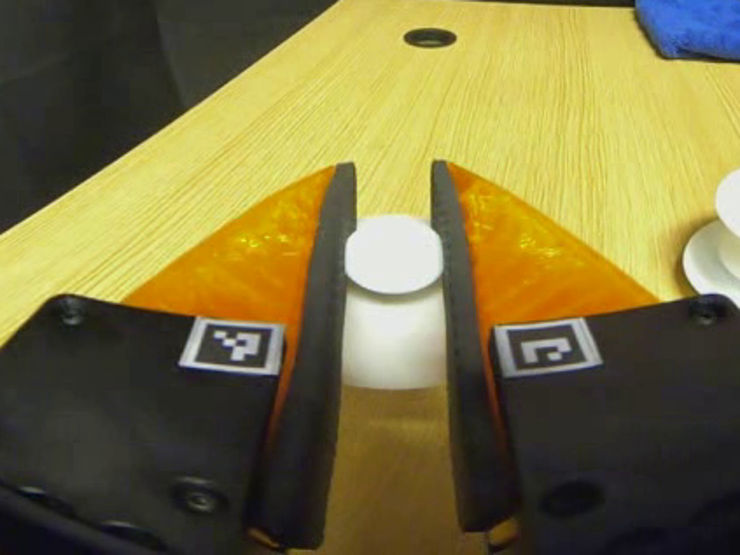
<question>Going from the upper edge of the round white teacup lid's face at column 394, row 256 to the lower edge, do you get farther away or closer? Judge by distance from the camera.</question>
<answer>Closer.</answer>
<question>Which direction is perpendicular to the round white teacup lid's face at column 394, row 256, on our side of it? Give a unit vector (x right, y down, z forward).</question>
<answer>(-0.01, -0.63, -0.78)</answer>
